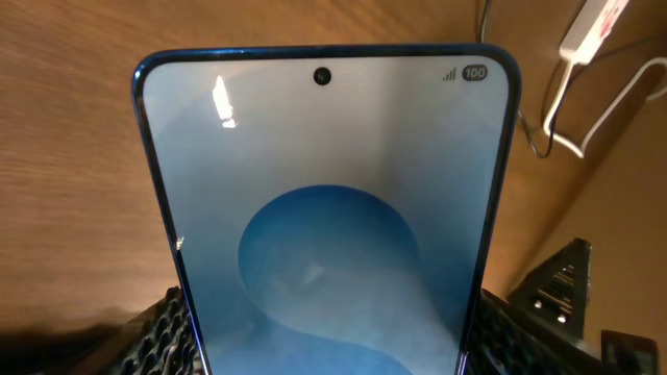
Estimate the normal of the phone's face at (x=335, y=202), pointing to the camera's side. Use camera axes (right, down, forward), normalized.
x=-0.03, y=0.40, z=-0.92
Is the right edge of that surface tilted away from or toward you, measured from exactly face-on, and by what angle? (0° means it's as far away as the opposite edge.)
2 deg toward me
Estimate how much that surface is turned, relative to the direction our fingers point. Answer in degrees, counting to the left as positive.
1
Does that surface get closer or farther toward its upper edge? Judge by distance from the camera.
closer
